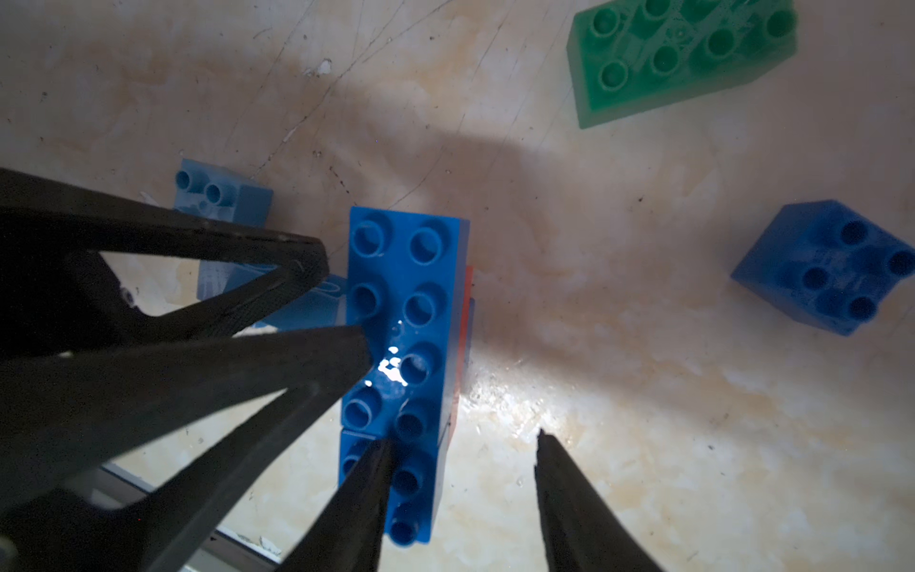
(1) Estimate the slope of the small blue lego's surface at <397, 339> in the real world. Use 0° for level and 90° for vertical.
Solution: 3°
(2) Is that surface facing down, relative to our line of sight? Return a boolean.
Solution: true
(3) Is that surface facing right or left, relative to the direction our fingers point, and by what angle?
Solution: left by 7°
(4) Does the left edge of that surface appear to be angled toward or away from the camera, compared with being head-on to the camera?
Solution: away from the camera
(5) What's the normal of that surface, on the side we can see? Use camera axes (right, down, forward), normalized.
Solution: x=-0.13, y=0.09, z=-0.99
